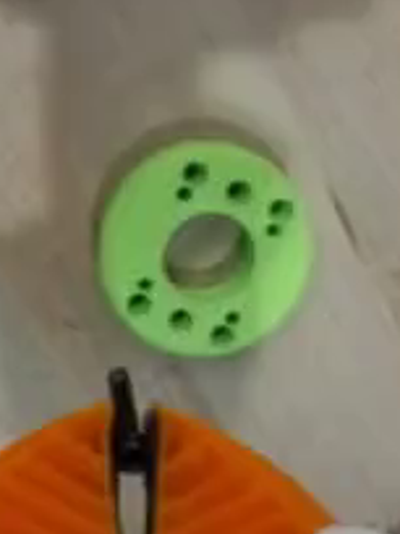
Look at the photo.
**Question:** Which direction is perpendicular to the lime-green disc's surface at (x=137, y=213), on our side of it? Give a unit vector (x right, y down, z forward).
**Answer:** x=0.18, y=0.26, z=-0.95

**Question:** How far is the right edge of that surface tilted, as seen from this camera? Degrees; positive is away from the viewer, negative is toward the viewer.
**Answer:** 7

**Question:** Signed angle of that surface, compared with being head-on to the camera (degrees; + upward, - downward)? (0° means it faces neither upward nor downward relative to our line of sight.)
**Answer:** -12

